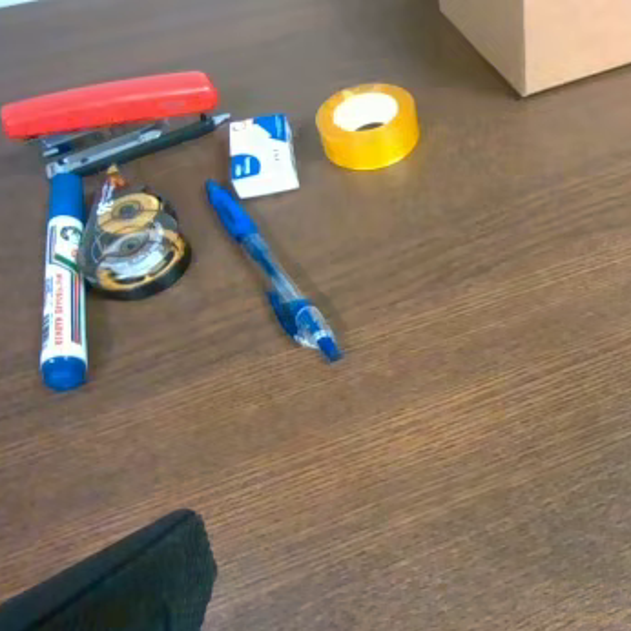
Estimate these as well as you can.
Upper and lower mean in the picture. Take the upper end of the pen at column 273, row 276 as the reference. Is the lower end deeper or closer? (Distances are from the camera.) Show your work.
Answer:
Ends: lower column 331, row 363; upper column 210, row 180
Axis, upper to lower (right, down, forward): x=0.42, y=0.64, z=-0.64
Result: Closer.
